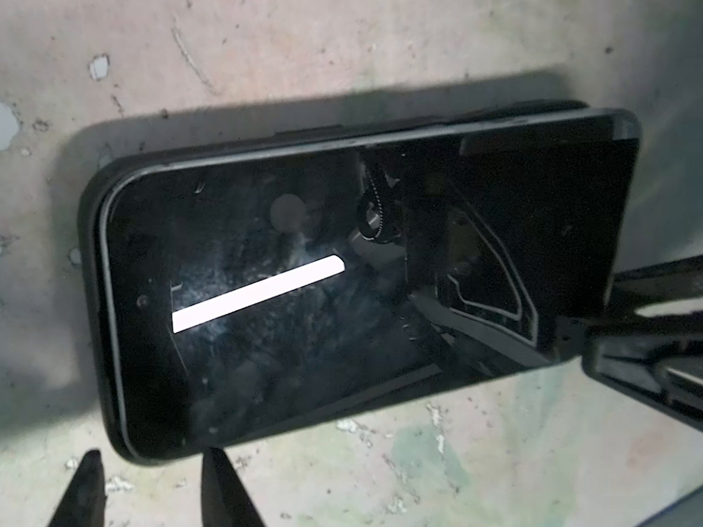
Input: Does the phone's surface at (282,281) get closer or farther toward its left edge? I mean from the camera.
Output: Closer.
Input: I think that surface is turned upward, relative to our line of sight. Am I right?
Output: No.
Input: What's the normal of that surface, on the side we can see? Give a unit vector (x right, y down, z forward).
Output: [0.59, 0.33, -0.73]
